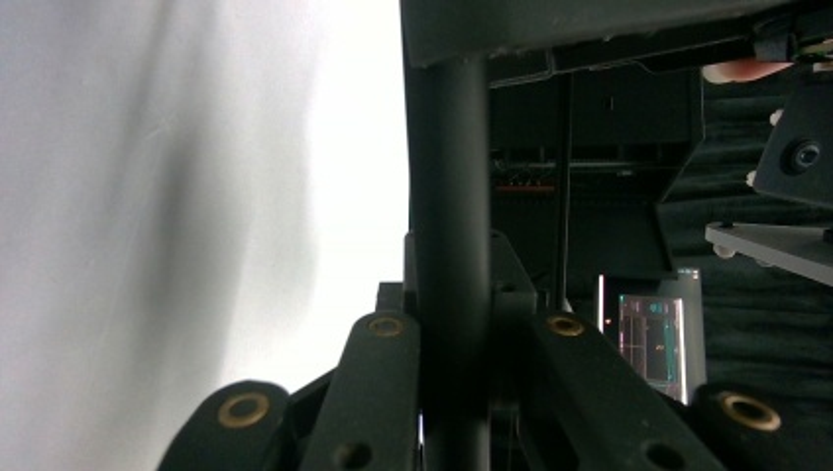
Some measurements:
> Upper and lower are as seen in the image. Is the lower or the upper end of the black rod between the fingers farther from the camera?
the lower end
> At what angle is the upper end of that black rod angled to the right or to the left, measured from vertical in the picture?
to the left by 1°
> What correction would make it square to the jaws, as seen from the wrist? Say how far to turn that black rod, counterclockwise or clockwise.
turn it clockwise by 3°
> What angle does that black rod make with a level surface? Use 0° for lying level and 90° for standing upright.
1°
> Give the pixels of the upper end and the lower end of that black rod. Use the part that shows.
(448,61) and (456,470)
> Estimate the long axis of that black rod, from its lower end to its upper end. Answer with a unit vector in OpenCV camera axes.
x=-0.04, y=-0.96, z=-0.27
